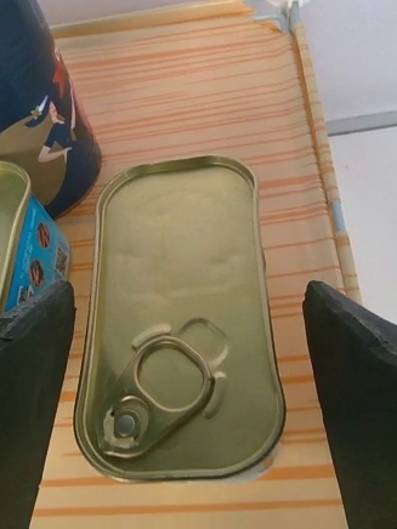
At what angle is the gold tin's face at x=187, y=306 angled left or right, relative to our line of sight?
11° left

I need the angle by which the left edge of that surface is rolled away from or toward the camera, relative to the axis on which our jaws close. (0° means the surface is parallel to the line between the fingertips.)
10° away

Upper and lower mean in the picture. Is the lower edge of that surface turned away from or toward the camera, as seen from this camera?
toward

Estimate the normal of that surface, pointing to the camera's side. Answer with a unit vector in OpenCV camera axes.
[-0.16, -0.47, -0.87]

